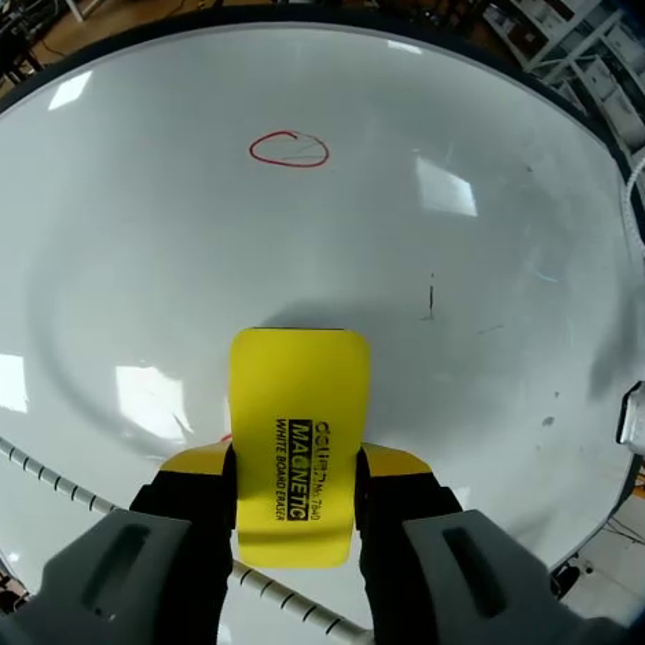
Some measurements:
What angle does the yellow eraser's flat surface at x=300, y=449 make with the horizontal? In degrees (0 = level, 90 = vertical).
4°
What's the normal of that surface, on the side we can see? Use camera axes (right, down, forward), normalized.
[0.10, -0.09, -0.99]
